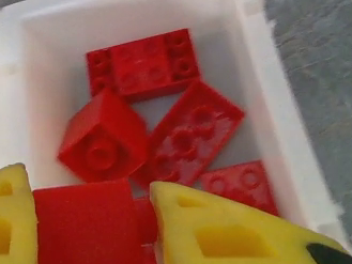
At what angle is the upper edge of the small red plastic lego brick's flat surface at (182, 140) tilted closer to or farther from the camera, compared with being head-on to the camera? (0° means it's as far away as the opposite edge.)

farther by 5°

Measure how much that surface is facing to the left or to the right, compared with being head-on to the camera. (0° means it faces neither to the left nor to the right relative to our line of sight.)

left by 3°

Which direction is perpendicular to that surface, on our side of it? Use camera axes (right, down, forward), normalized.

[-0.07, -0.11, -0.99]

